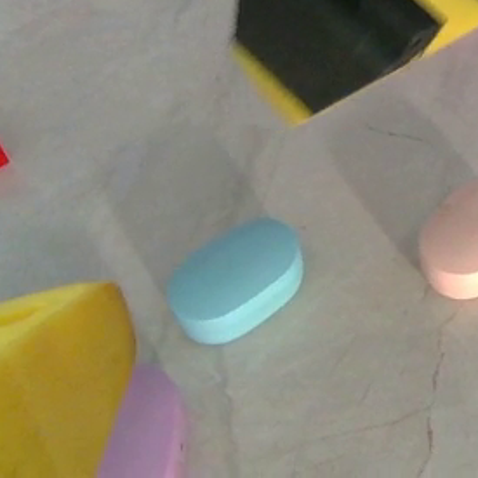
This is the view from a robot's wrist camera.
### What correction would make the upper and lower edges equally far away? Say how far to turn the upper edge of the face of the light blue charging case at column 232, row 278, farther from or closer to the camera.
Turn it closer to the camera by 37 degrees

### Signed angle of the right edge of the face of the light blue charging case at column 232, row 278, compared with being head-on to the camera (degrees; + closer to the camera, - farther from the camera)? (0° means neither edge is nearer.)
15

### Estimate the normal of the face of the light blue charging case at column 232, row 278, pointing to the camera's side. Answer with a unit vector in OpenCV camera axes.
(-0.21, -0.63, -0.75)

